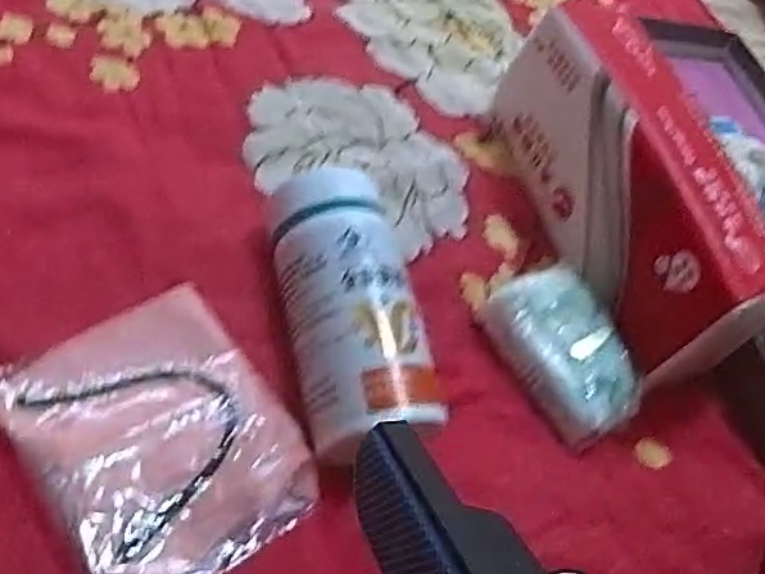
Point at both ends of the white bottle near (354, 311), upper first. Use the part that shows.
(317, 169) and (386, 454)
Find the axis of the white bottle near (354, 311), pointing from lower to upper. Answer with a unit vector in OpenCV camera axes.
(-0.24, -0.87, 0.43)
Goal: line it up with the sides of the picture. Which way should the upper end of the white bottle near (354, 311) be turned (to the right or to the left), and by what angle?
Turn it to the right by 14 degrees.
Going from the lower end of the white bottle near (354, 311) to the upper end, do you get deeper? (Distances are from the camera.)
Yes.
